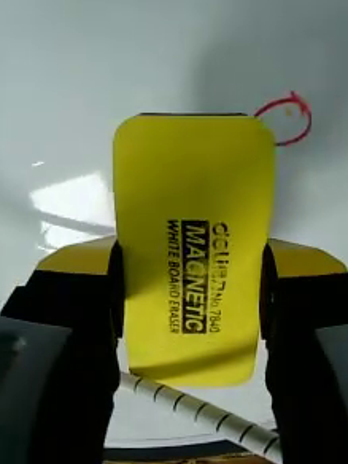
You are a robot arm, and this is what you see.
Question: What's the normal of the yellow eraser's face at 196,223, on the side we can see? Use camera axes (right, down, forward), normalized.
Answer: [-0.04, 0.34, -0.94]

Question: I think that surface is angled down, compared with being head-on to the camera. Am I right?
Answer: Yep

